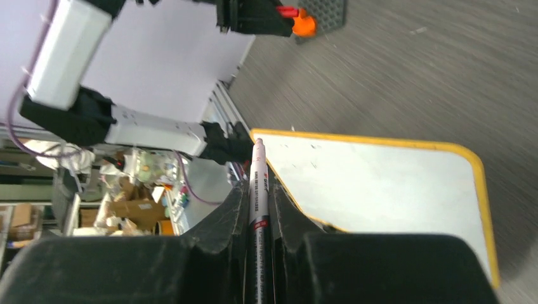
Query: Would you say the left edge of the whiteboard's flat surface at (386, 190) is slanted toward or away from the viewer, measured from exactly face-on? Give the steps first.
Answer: Normal (right, down, forward): (-0.62, 0.68, -0.39)
Result: Away.
